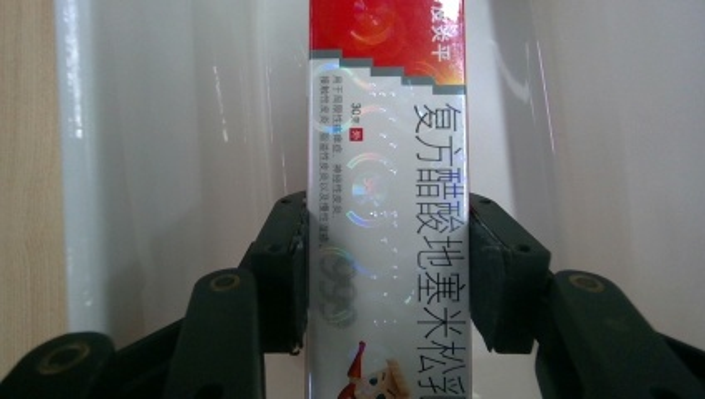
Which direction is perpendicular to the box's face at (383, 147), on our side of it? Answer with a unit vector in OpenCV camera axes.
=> x=0.01, y=-0.02, z=-1.00
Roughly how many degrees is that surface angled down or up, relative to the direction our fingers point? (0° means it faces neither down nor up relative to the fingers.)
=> 19° up
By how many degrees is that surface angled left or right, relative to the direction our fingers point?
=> 0°
